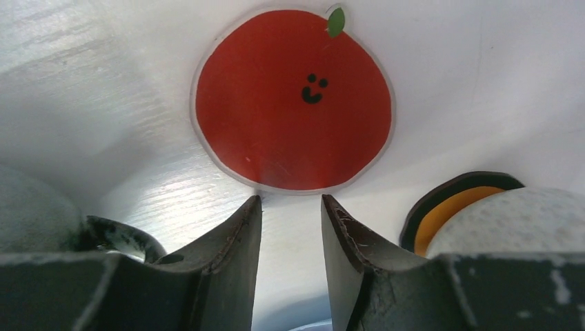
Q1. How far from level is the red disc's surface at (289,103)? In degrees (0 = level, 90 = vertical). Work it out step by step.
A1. Normal (right, down, forward): [0.09, 0.54, -0.83]
Up: [0.10, 0.54, -0.83]
Result: 0°.

